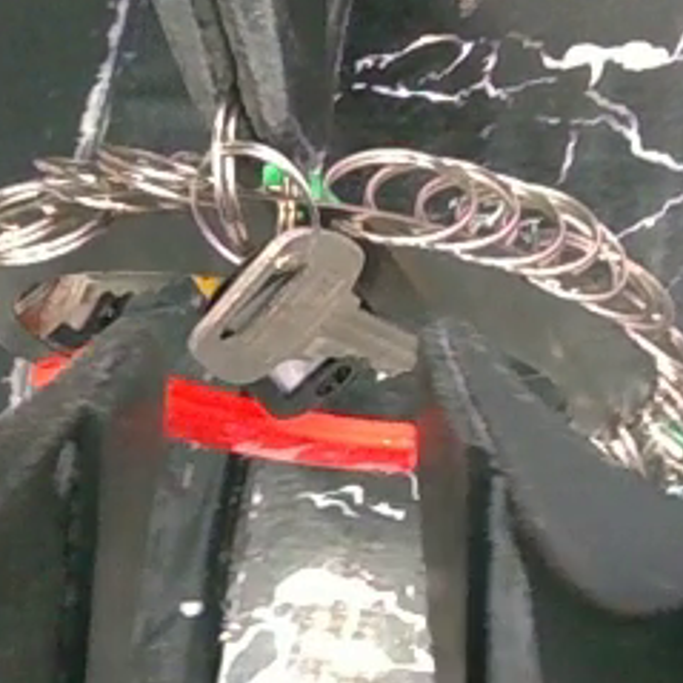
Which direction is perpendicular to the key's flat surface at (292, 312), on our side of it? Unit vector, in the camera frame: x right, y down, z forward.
x=0.13, y=0.73, z=-0.67
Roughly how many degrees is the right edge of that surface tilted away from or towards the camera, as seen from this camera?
away by 8°
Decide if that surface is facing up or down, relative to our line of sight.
down
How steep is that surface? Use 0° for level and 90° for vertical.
66°
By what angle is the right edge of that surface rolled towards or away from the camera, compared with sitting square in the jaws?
away by 7°
